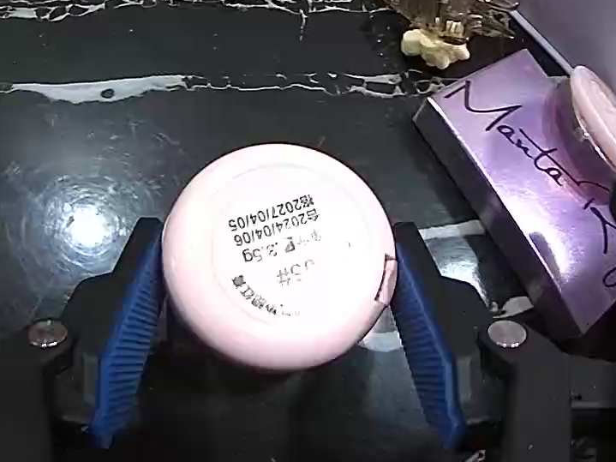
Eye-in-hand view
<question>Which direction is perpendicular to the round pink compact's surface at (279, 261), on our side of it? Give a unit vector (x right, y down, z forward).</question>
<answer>(0.22, -0.28, -0.94)</answer>
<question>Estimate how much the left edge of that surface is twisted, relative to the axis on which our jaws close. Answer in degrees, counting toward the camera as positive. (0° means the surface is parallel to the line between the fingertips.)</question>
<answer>8</answer>
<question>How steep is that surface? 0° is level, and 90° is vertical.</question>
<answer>3 degrees</answer>
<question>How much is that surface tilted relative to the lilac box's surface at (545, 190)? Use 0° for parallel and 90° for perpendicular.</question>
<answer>3 degrees</answer>
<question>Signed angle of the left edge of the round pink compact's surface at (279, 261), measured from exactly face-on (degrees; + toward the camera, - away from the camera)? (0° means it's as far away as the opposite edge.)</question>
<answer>10</answer>
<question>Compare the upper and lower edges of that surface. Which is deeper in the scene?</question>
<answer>the upper edge</answer>
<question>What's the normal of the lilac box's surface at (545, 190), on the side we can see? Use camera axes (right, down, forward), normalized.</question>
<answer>(0.16, -0.29, -0.95)</answer>
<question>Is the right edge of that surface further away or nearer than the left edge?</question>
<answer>further away</answer>
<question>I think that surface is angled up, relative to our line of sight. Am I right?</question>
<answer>yes</answer>
